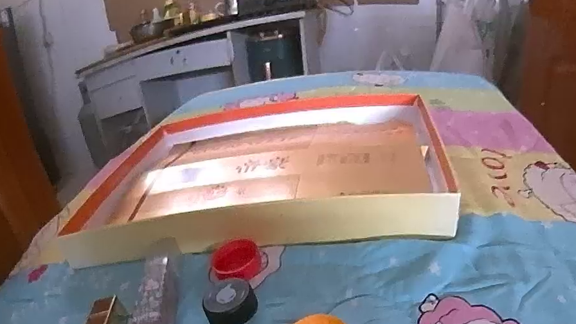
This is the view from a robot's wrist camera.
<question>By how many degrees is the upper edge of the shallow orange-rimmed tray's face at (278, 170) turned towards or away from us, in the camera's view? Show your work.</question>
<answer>Normal (right, down, forward): x=-0.15, y=-0.90, z=-0.41
Result: 65° away from us</answer>
